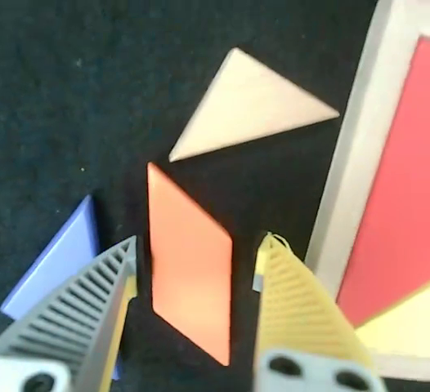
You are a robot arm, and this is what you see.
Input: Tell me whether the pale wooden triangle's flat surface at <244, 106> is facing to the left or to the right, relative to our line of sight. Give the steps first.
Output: Normal (right, down, forward): (0.13, 0.35, -0.93)
Result: right
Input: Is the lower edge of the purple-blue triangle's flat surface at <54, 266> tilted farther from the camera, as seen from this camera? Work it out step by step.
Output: Normal (right, down, forward): (0.09, 0.31, -0.95)
Result: yes
